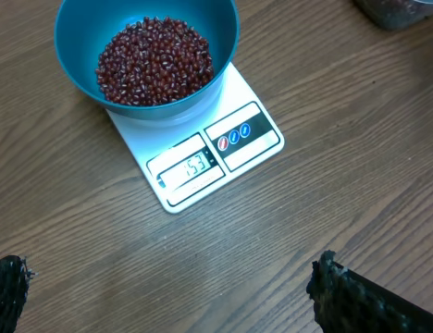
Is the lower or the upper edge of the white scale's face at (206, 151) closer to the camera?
Lower.
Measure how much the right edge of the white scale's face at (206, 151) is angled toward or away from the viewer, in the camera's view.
8 degrees away.
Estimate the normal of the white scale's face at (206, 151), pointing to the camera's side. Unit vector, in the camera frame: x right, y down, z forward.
[0.16, -0.17, -0.97]
